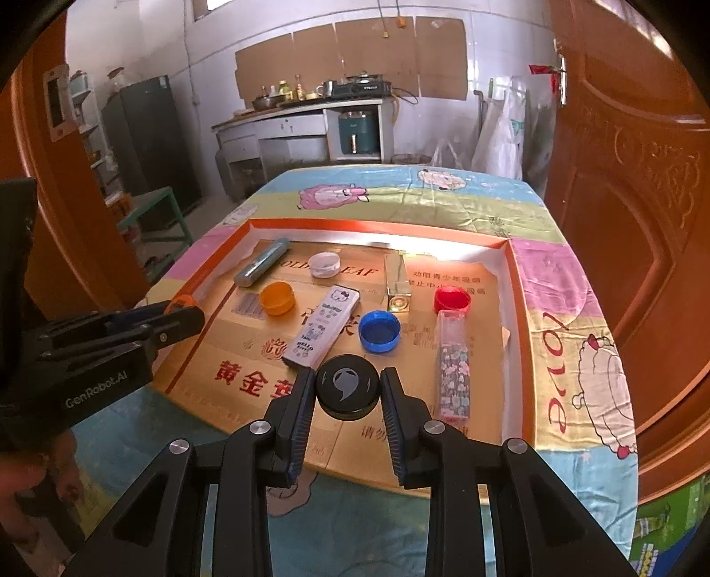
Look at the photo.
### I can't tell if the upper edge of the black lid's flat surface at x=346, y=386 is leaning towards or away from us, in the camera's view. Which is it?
away

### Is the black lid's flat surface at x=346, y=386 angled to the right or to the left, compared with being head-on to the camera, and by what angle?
4° left

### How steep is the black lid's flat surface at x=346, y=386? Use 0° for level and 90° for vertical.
6°

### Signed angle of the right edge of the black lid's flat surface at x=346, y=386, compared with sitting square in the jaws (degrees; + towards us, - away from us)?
3

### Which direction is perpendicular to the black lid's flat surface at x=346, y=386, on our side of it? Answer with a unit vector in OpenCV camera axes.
(-0.03, -0.67, -0.74)

